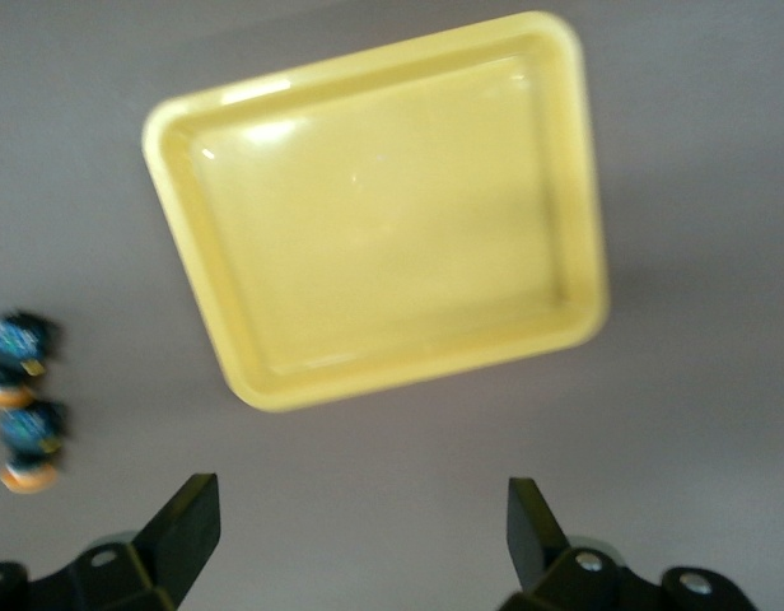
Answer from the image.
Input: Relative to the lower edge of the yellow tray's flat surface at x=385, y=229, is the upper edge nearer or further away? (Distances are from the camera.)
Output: nearer
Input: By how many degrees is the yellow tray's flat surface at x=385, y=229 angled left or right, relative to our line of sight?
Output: 0°
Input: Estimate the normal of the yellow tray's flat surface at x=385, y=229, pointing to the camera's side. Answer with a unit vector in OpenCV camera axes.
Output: x=0.01, y=0.29, z=-0.96
